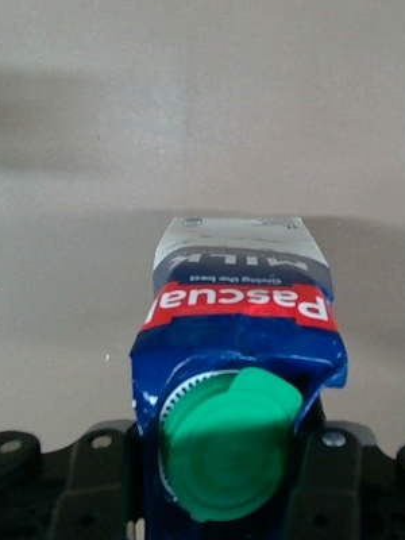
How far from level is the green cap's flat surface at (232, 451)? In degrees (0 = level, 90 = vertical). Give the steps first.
Normal (right, down, forward): [0.01, 0.07, -1.00]
Up: [-0.21, 0.22, -0.95]
Result: 15°
